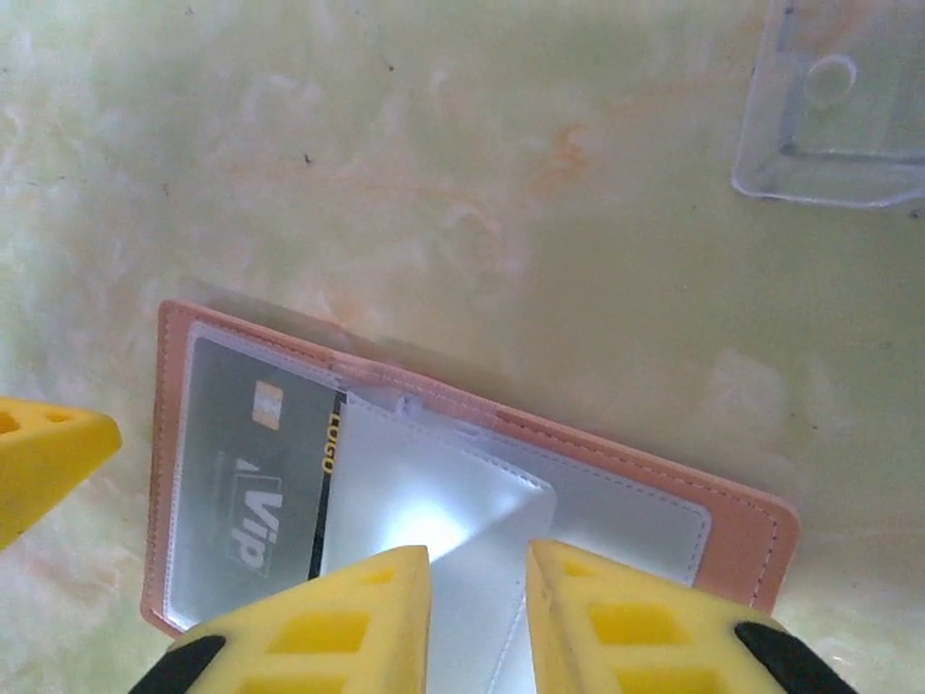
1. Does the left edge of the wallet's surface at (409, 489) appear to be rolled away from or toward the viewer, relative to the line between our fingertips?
away from the viewer
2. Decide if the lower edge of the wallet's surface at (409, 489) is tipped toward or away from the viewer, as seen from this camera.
away from the viewer
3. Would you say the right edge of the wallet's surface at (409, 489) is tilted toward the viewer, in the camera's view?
yes
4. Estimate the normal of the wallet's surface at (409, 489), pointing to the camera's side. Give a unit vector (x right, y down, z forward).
x=-0.43, y=0.09, z=-0.90
